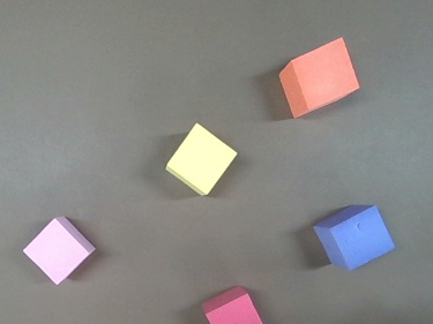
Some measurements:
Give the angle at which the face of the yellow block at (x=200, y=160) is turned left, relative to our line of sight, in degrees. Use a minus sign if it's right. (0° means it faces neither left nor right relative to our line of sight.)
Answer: -6
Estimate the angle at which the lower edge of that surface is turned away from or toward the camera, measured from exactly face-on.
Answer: 5° toward.
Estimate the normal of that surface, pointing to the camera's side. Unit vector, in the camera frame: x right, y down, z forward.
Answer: x=0.13, y=-0.08, z=-0.99
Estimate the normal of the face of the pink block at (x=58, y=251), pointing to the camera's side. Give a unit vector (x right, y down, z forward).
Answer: x=0.14, y=-0.09, z=-0.99
